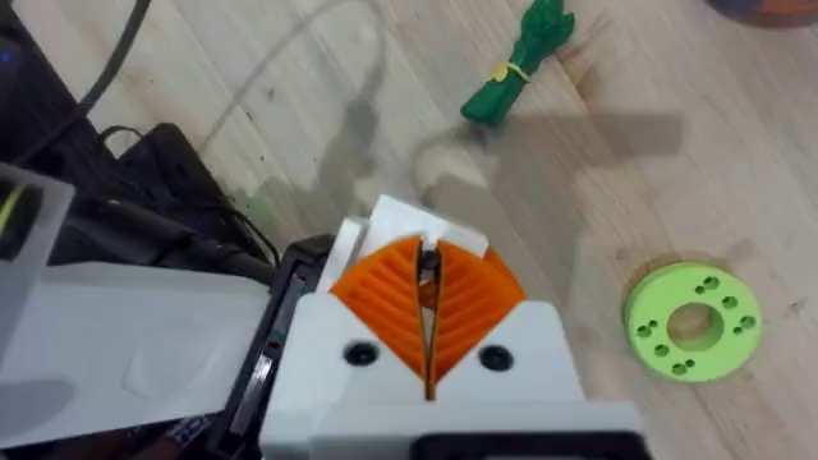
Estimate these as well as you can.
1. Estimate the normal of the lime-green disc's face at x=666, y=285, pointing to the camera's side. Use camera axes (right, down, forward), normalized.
[-0.21, 0.23, -0.95]
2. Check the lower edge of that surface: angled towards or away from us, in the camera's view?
Away from us.
